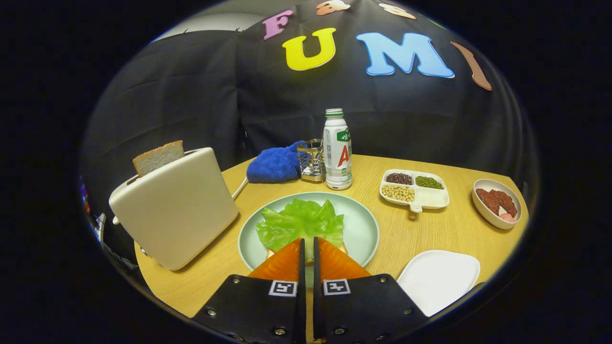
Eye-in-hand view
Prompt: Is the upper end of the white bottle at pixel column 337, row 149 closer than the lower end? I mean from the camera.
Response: yes

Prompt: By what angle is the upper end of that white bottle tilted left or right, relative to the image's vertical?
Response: left by 2°

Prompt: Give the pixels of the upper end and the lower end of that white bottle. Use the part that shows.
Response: column 335, row 108 and column 338, row 189

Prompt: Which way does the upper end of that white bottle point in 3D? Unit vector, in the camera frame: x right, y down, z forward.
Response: (-0.08, -0.93, -0.36)

